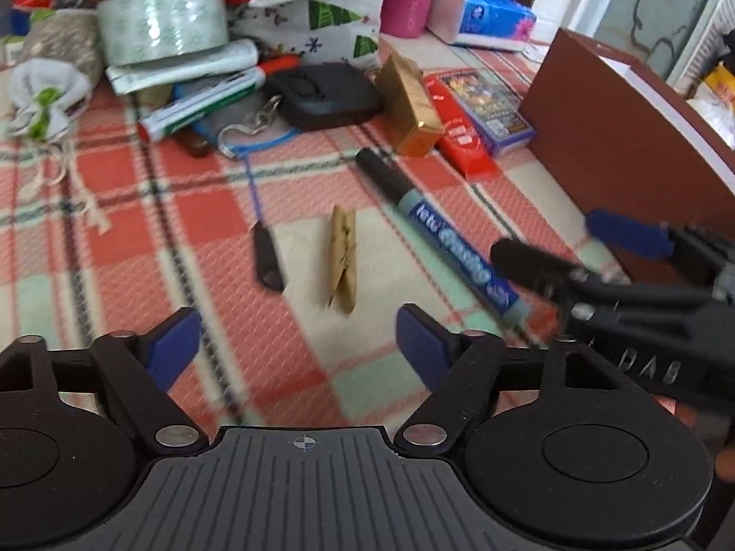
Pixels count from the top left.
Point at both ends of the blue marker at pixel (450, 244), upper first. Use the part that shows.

(358, 151) and (537, 340)

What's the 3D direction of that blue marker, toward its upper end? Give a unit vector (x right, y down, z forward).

[-0.62, -0.73, 0.29]

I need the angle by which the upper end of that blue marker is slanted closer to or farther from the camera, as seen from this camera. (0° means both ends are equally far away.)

Farther from the camera by 13°.

